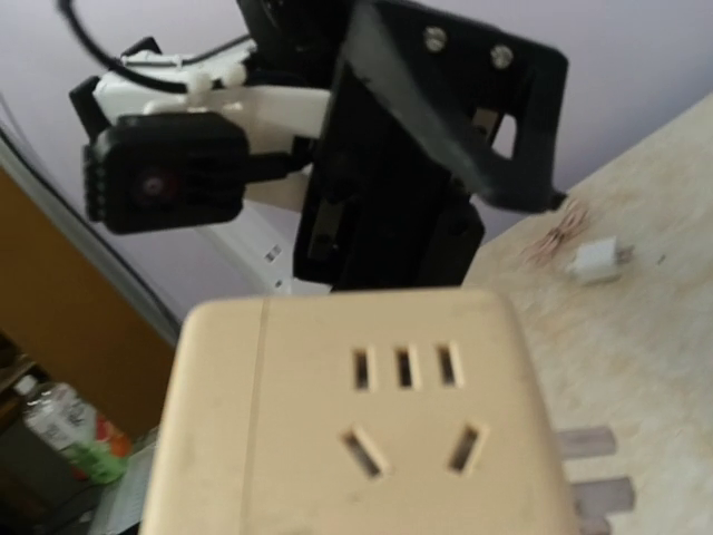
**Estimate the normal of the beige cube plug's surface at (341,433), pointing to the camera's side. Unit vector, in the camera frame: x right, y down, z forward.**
(-0.02, -0.73, -0.69)

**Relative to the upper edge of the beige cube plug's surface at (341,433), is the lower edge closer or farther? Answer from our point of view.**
Closer.

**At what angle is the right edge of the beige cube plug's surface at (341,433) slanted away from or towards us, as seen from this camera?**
Towards by 3 degrees.

